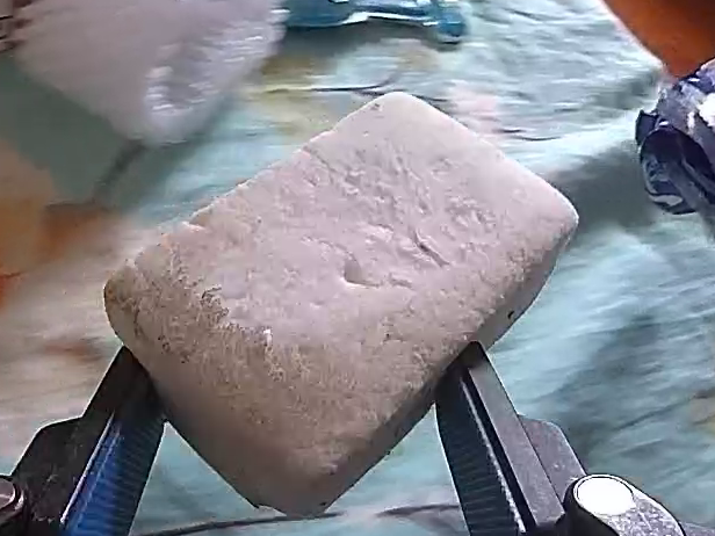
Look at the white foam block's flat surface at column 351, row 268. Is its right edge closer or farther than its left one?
farther

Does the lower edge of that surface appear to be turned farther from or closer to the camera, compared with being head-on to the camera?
closer to the camera

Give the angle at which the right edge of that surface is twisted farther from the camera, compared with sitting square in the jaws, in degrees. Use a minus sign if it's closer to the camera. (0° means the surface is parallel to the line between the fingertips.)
5

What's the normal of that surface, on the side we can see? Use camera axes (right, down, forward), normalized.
[0.16, -0.60, -0.78]

